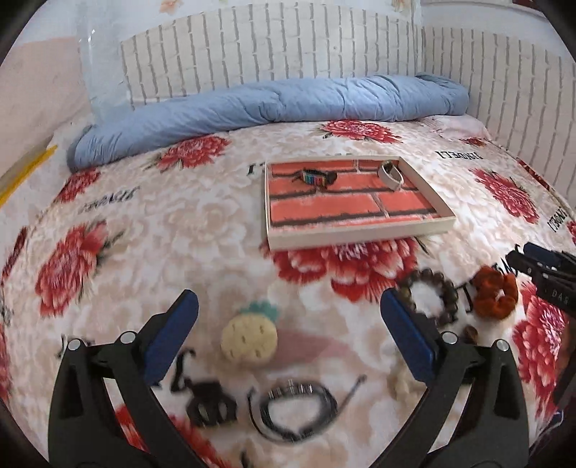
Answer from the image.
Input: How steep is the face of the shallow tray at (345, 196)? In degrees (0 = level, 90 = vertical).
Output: 1°
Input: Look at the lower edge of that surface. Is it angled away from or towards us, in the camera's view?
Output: Towards us
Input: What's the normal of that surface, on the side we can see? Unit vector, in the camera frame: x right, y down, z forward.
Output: [-0.04, -0.71, -0.71]
